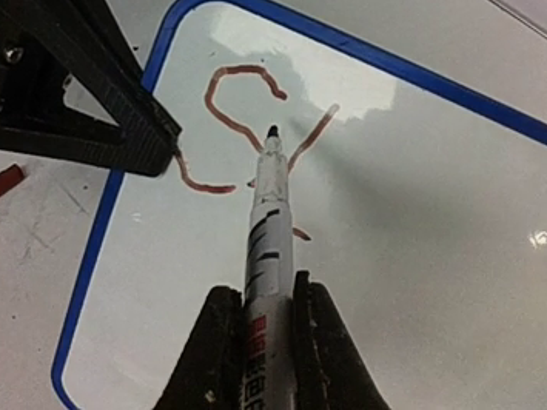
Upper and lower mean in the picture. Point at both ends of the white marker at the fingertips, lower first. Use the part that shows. (267, 409) and (273, 127)
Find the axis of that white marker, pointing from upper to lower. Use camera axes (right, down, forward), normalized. [-0.01, 0.61, -0.79]
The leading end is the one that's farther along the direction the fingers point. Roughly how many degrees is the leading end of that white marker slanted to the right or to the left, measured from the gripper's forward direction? right by 2 deg
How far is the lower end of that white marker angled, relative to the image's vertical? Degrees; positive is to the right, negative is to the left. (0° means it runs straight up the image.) -1
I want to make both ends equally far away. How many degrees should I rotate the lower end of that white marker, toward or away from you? turn it away from me by 50 deg
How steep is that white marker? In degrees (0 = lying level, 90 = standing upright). 22 deg
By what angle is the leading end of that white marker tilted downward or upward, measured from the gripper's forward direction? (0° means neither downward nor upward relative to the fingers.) down by 6 deg
